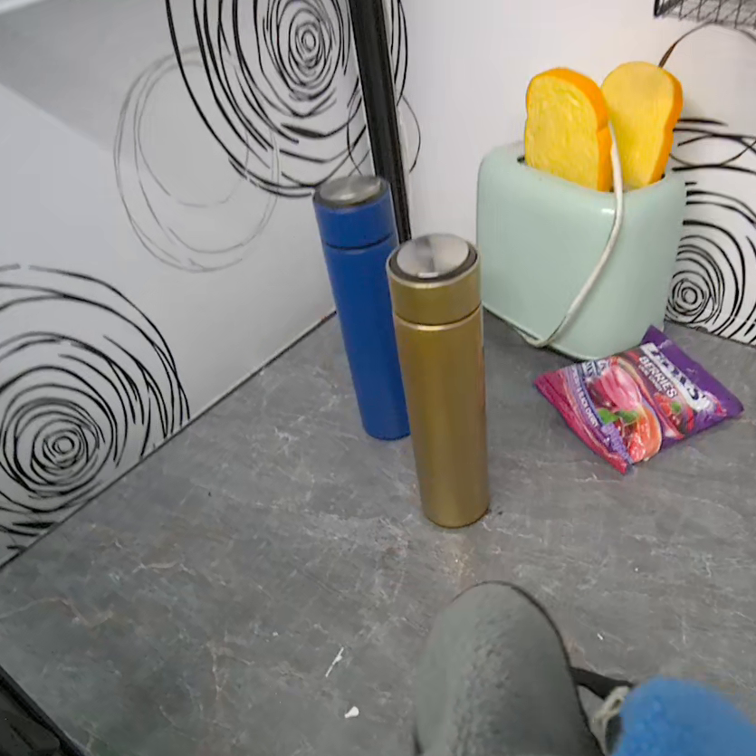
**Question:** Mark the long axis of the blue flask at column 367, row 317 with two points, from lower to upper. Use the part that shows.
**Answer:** column 387, row 440 and column 343, row 176

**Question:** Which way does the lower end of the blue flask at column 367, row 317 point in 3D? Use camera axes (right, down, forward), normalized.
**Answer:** x=0.13, y=0.81, z=0.57

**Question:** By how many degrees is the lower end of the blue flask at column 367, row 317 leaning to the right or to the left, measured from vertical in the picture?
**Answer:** Right by 9°.

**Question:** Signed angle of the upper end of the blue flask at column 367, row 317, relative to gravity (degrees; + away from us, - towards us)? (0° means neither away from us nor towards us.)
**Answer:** 0

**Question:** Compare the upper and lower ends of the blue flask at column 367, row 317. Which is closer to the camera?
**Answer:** Upper.

